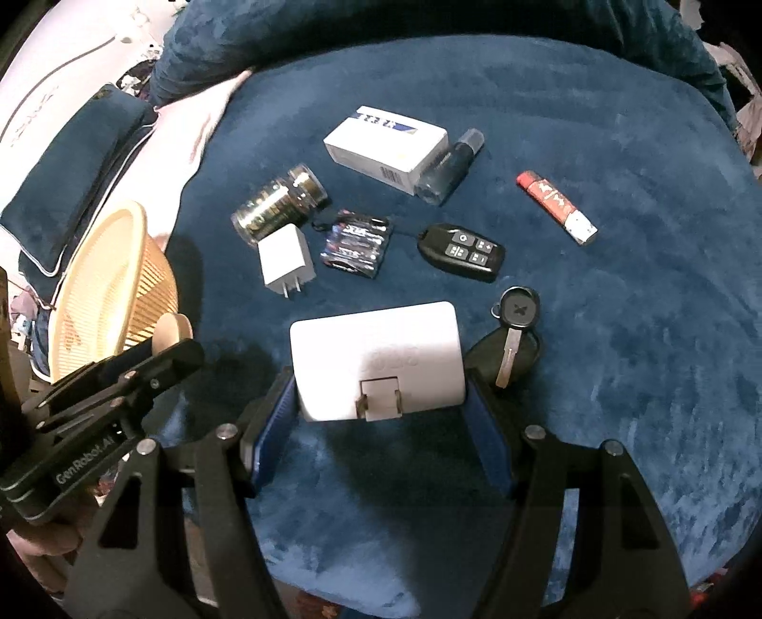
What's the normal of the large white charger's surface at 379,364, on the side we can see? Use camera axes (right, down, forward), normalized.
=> (-0.06, -0.18, -0.98)
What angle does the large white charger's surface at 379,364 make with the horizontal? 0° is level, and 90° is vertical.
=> 14°
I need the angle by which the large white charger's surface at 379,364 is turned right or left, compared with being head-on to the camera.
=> 4° left
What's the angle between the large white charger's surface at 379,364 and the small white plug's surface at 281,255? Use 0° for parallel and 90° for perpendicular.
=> 11°
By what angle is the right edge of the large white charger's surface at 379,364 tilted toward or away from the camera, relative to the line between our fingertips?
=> 4° toward the camera
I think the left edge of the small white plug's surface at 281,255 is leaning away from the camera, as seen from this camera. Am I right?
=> yep
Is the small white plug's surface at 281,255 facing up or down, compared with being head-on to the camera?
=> up
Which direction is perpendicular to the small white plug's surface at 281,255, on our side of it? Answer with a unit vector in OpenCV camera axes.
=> (-0.23, -0.25, -0.94)
